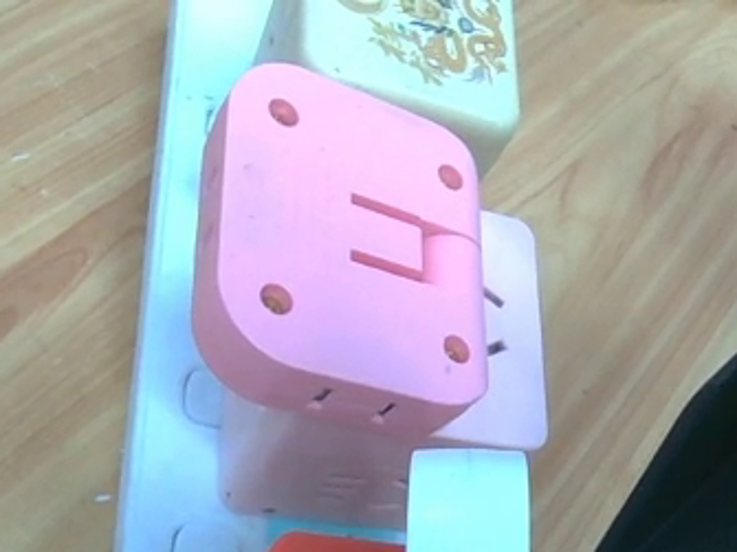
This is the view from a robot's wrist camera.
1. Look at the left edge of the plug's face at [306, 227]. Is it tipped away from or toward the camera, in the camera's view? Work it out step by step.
Normal (right, down, forward): x=0.42, y=-0.48, z=-0.77
Result: Toward
